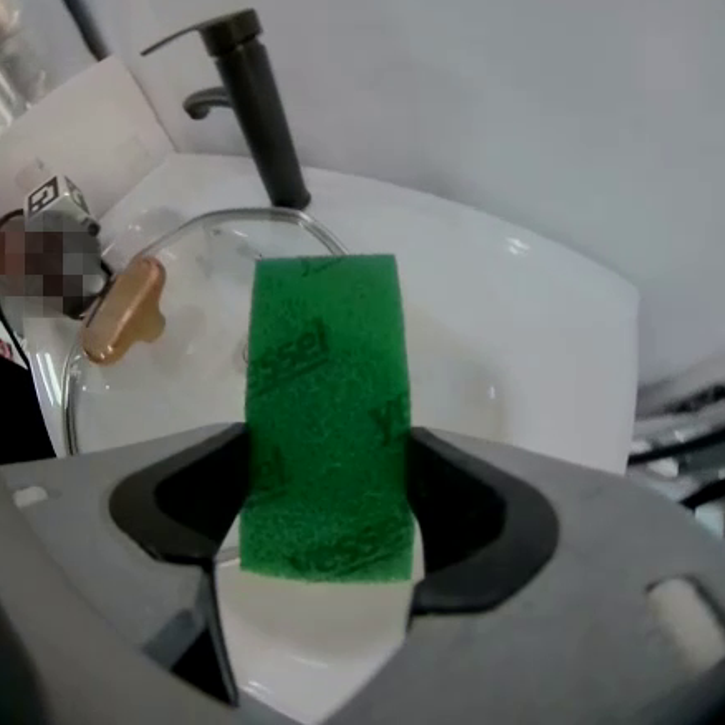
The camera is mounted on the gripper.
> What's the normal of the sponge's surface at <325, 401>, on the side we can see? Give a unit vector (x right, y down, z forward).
x=0.07, y=-0.11, z=-0.99
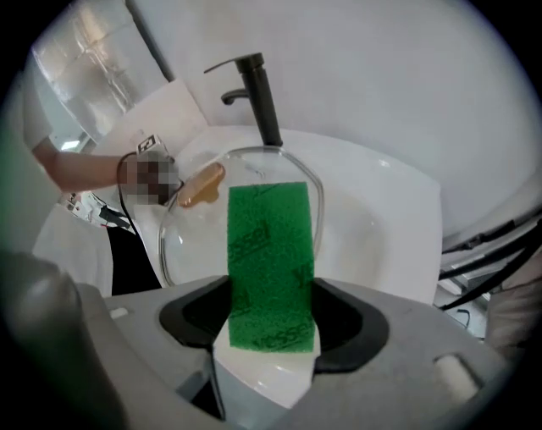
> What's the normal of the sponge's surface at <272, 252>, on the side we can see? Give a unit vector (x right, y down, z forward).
x=-0.04, y=-0.21, z=-0.98
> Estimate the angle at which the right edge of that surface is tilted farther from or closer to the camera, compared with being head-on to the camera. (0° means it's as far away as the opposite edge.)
2 degrees closer to the camera.
